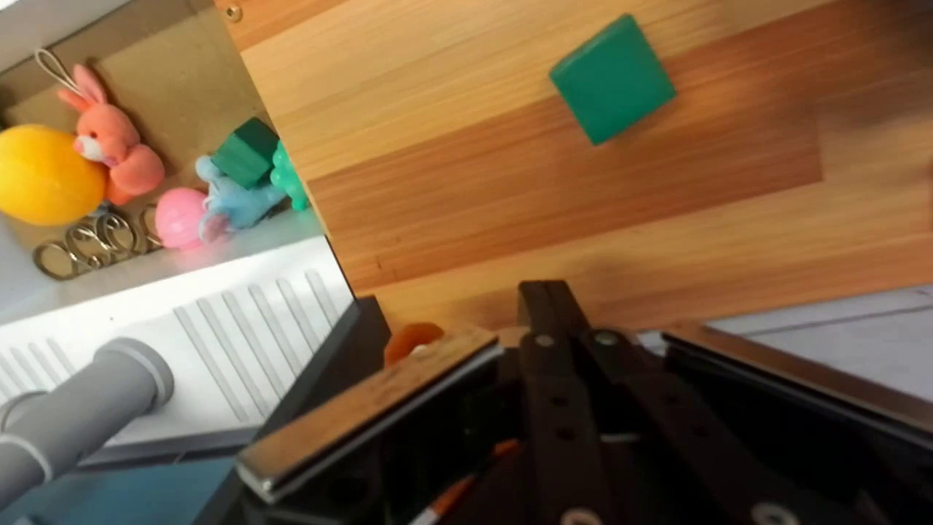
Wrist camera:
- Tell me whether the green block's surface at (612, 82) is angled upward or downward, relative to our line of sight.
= Down.
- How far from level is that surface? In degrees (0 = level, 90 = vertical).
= 6 degrees.
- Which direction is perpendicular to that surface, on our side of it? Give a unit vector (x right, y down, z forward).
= (-0.17, 0.49, -0.86)
